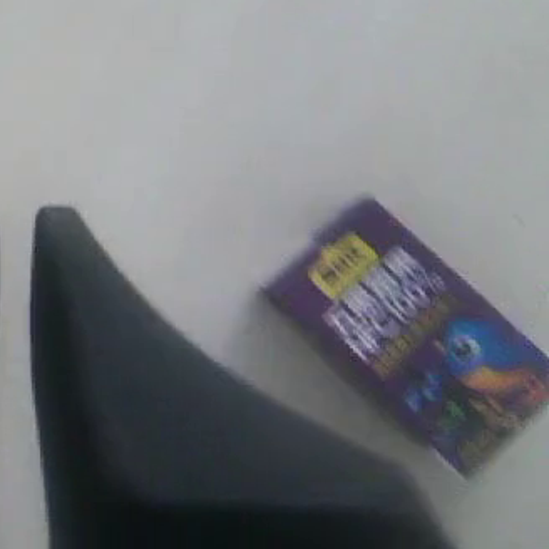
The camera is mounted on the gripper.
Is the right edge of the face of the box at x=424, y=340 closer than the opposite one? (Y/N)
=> N
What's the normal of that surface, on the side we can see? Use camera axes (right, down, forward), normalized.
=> (0.17, -0.03, -0.99)
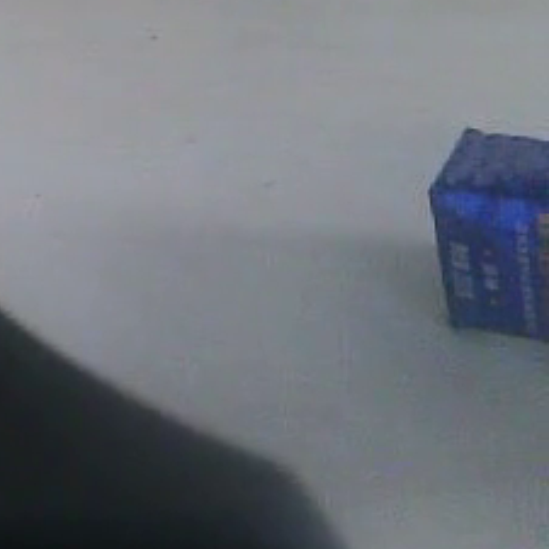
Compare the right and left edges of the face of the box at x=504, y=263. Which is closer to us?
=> Right
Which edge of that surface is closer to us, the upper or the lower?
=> Upper
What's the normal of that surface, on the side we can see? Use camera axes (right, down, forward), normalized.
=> (-0.28, 0.52, -0.80)
